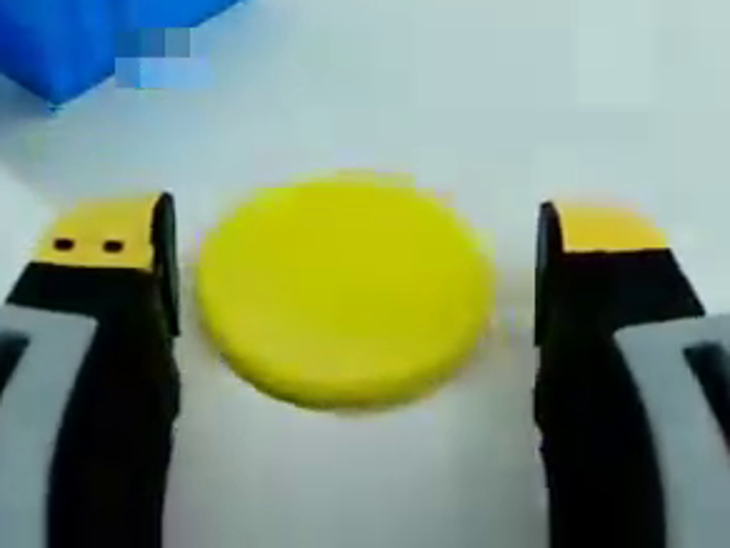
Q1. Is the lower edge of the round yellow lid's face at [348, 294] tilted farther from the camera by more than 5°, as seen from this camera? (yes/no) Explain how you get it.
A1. Normal (right, down, forward): (0.04, -0.49, -0.87)
Result: No

